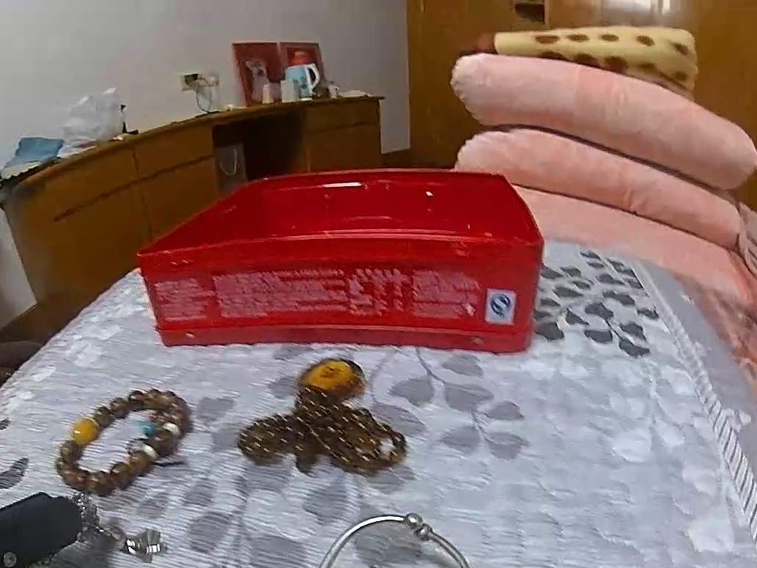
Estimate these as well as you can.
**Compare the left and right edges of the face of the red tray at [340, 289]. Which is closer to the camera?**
right

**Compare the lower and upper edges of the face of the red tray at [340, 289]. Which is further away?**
lower

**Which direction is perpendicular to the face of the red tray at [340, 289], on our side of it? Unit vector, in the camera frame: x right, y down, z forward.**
[-0.15, 0.39, -0.91]

